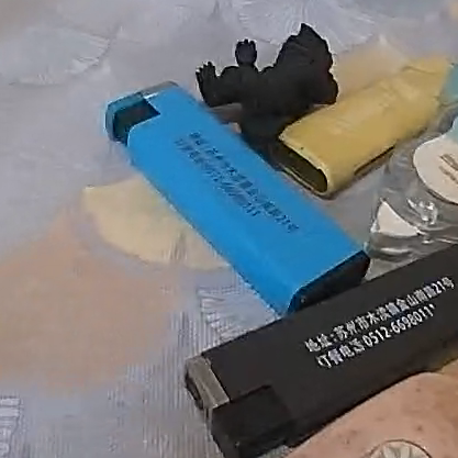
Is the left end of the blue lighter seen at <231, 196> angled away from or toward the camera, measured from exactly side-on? away
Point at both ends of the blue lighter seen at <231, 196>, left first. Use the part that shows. <121, 92> and <342, 301>
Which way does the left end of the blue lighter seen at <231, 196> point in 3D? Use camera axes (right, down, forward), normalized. [-0.63, -0.62, 0.47]
